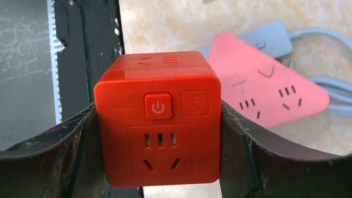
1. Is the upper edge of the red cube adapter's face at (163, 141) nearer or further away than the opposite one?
Nearer
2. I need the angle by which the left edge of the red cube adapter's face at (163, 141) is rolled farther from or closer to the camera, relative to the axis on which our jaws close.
1 degree closer
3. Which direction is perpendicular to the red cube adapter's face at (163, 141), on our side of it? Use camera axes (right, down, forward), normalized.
(0.05, 0.36, -0.93)
